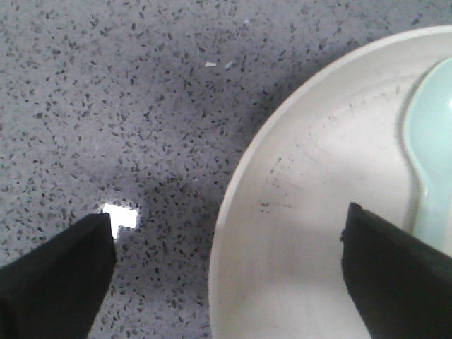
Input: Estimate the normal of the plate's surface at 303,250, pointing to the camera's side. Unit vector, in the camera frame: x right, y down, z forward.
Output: x=0.03, y=-0.02, z=-1.00
